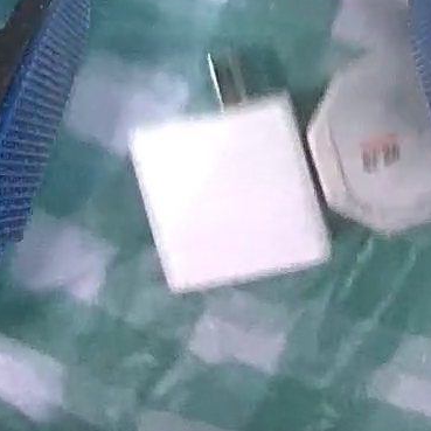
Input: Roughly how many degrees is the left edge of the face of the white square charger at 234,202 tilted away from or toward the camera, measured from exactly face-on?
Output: away by 6°
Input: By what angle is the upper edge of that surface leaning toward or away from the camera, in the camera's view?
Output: toward by 13°
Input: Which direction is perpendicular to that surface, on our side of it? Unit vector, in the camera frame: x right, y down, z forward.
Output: (-0.13, 0.25, -0.96)
